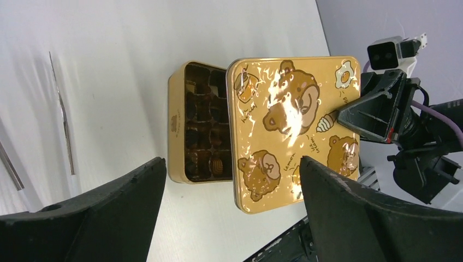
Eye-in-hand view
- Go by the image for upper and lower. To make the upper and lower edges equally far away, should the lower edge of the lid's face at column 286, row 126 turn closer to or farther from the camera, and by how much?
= turn it 5° closer to the camera
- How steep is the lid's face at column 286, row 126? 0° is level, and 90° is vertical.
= 21°
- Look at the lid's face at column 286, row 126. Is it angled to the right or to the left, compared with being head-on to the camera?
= to the right
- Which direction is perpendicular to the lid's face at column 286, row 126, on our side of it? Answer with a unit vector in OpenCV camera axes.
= [0.33, 0.10, -0.94]
